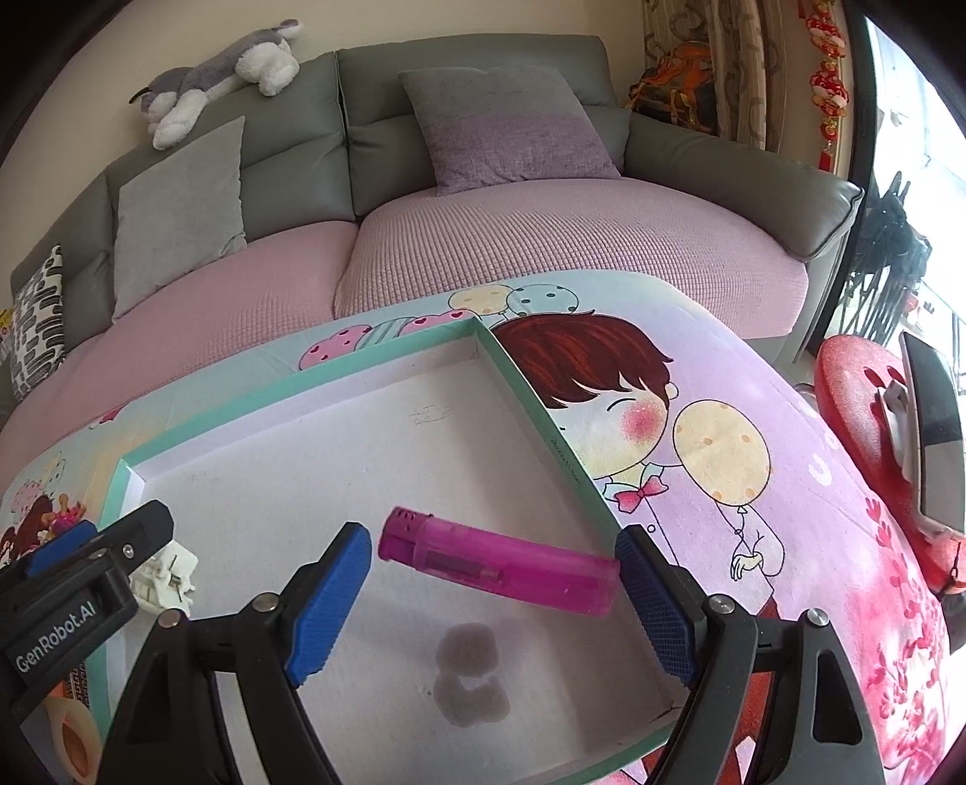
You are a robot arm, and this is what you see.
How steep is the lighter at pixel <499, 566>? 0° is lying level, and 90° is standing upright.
4 degrees

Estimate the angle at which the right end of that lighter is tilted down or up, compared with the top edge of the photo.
down by 15 degrees

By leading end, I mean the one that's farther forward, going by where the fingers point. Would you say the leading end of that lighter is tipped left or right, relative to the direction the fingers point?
left

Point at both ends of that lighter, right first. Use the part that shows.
<617, 593> and <382, 529>

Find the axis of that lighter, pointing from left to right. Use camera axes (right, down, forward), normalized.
(0.95, 0.19, -0.25)

